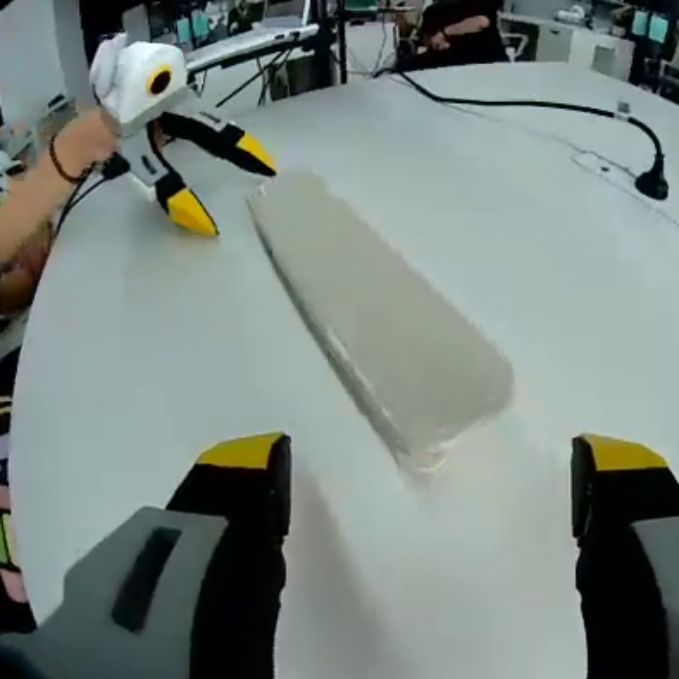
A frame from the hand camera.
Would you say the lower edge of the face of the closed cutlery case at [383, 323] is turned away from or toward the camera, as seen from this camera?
Toward

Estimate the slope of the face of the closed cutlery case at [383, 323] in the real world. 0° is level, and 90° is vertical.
1 deg

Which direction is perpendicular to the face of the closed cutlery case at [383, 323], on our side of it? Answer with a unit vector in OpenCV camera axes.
[-0.17, -0.59, -0.79]

